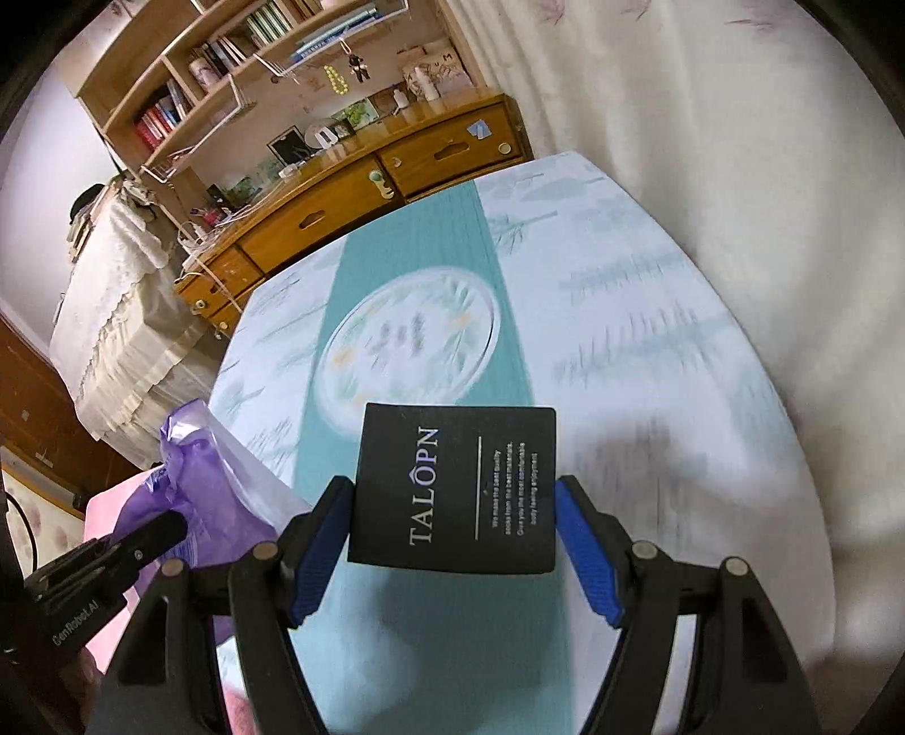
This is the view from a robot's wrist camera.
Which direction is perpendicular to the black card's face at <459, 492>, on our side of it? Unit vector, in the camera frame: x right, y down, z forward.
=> (-0.04, -0.49, -0.87)
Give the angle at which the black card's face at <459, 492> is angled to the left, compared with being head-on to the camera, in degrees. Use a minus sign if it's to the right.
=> 1
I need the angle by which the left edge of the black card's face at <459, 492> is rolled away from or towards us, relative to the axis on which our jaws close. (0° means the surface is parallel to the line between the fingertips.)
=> Away from us by 2 deg
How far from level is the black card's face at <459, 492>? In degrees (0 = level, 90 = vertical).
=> 21 deg
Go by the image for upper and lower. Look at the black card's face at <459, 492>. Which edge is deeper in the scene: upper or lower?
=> The upper edge
